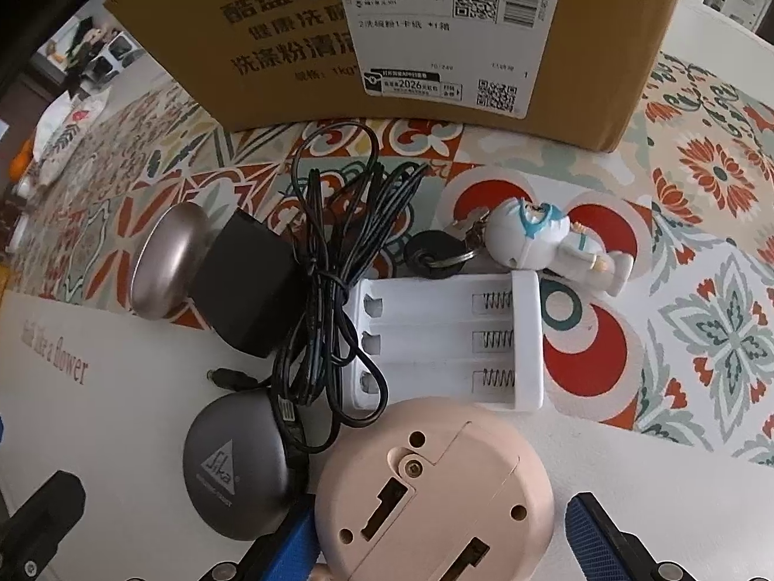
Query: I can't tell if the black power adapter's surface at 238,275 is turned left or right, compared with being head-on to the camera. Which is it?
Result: Left.
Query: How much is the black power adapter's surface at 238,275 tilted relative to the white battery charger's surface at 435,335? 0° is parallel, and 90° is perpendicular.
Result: 4°.
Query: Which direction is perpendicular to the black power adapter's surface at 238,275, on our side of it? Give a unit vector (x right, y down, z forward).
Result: (-0.36, -0.32, -0.88)
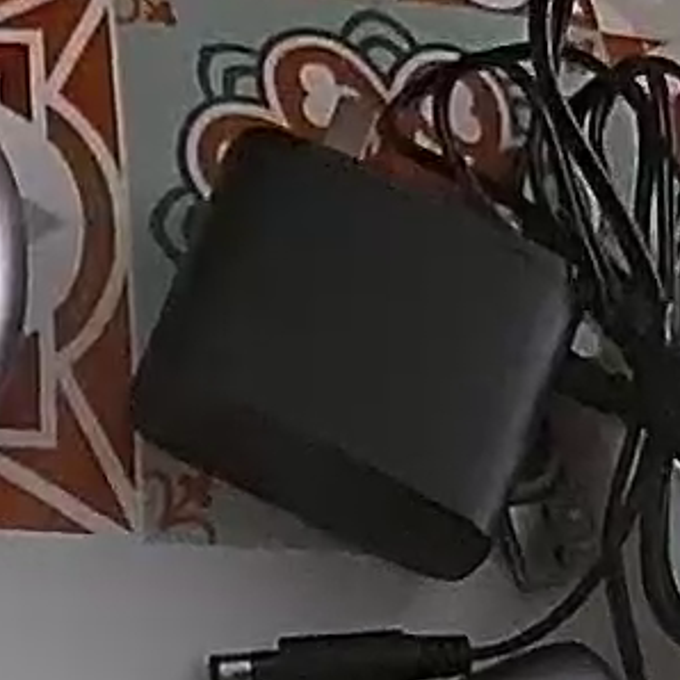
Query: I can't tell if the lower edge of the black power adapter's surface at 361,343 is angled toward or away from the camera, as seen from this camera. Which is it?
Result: Toward.
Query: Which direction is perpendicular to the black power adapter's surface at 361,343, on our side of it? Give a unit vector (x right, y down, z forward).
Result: (0.18, -0.35, -0.92)
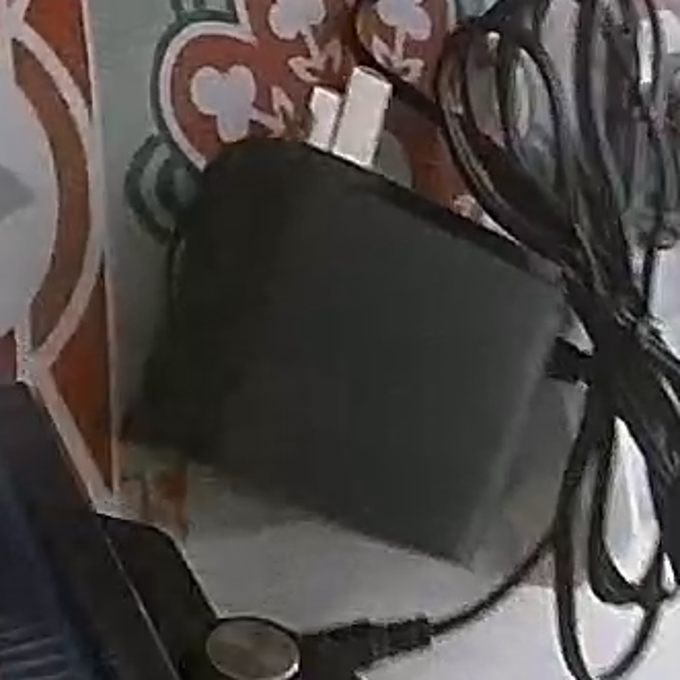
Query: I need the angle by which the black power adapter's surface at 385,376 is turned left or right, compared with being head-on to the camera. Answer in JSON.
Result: {"direction": "right", "degrees": 30}
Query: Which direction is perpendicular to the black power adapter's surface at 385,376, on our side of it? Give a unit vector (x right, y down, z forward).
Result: (0.46, 0.06, -0.89)
